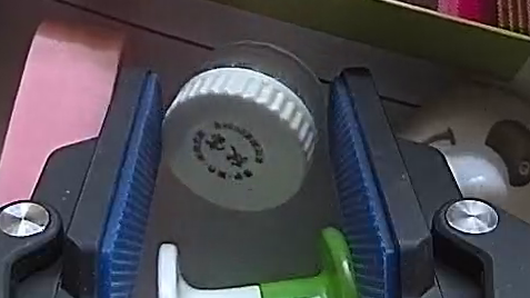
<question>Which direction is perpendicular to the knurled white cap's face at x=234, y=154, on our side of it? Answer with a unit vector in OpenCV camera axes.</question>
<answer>x=-0.34, y=0.60, z=-0.72</answer>
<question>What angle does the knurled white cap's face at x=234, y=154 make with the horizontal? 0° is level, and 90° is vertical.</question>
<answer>62 degrees.</answer>
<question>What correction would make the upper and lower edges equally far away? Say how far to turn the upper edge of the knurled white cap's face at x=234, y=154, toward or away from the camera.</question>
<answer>Turn it 41 degrees away from the camera.</answer>
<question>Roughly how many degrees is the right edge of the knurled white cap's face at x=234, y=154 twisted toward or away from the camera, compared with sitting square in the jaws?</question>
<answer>22 degrees toward.</answer>
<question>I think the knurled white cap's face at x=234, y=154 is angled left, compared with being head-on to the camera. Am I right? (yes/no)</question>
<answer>Yes.</answer>
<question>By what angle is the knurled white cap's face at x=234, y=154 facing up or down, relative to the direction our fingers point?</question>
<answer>6 degrees down.</answer>
